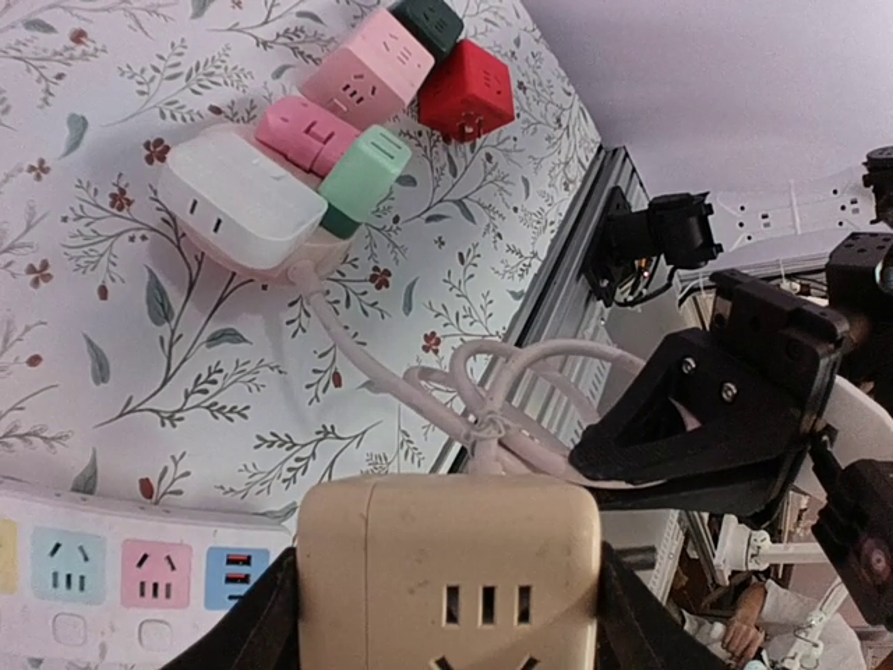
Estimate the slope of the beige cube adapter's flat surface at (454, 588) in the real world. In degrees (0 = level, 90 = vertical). 46 degrees
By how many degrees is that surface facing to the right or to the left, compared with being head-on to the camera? 0 degrees
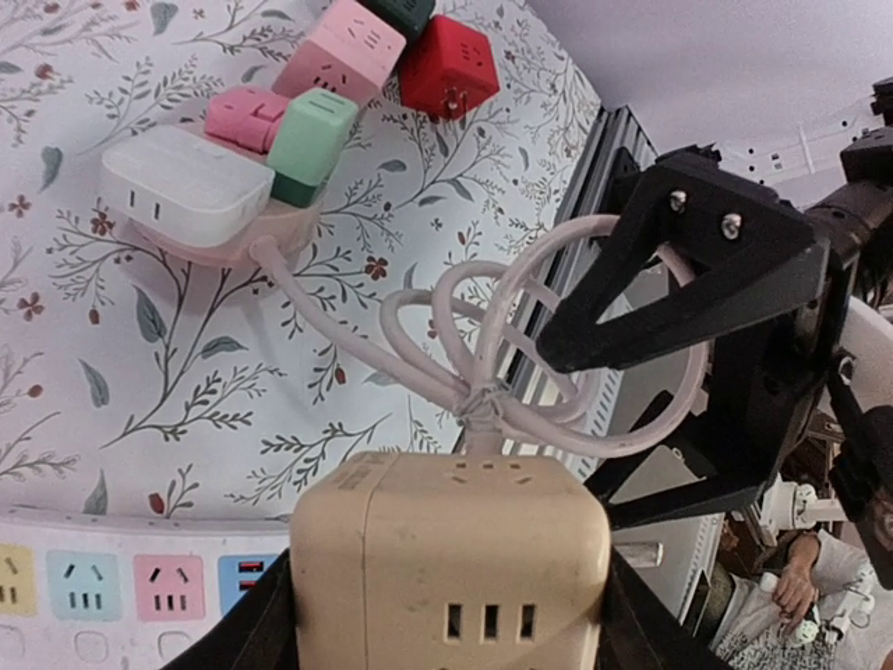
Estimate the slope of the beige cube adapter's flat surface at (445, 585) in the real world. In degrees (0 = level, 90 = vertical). 40 degrees
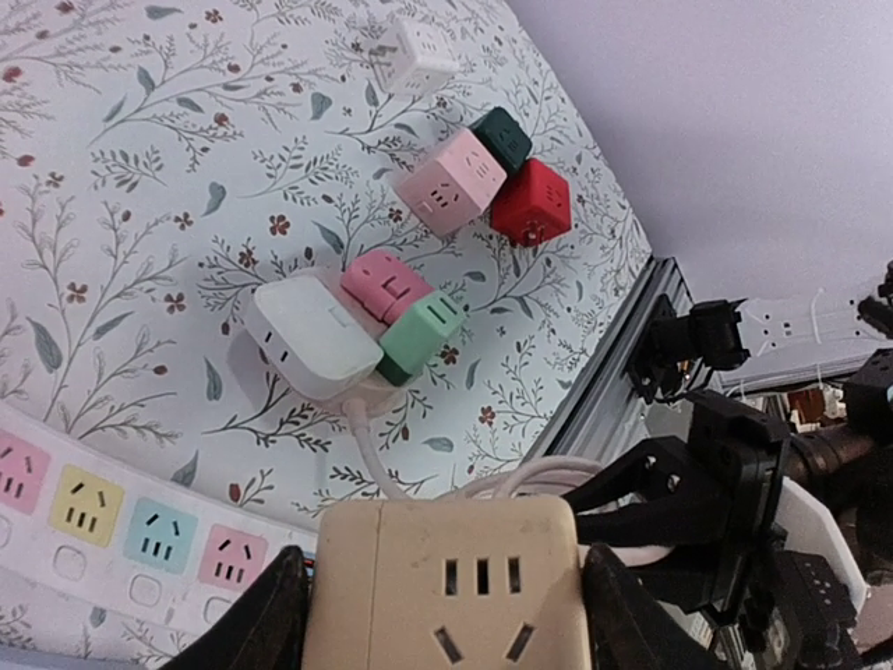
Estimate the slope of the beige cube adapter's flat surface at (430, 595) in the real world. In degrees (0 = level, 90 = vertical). 43 degrees
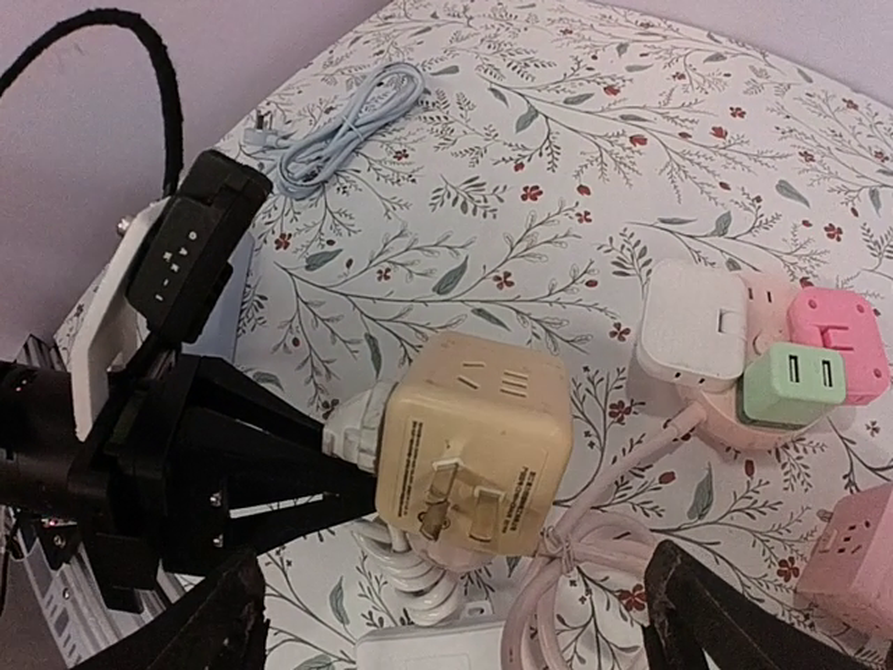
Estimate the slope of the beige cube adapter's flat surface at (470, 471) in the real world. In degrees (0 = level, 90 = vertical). 42 degrees
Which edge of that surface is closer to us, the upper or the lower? The upper edge
